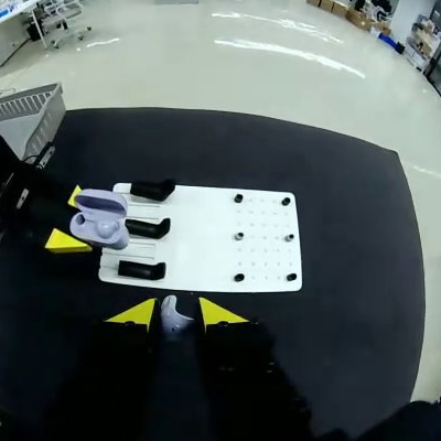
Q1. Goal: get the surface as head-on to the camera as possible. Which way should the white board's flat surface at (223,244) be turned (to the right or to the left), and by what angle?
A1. turn it left by 9 degrees

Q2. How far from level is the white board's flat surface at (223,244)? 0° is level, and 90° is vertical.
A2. 0 degrees

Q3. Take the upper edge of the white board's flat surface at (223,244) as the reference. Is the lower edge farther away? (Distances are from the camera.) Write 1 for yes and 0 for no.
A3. 0

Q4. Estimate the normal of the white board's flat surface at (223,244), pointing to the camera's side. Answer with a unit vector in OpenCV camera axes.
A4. (0.13, -0.35, -0.93)

